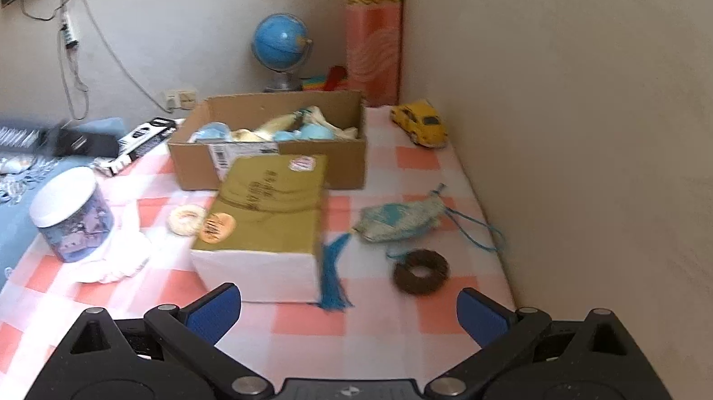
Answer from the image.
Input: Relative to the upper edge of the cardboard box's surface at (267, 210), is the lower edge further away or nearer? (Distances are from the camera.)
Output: nearer
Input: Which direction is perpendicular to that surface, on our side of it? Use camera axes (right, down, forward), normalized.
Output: [0.01, -0.78, -0.63]
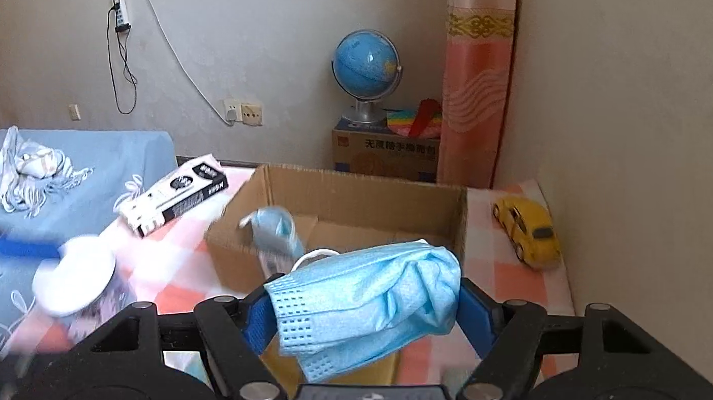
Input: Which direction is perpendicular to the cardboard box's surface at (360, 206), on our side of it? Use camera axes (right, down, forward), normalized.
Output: [-0.26, 0.44, -0.86]
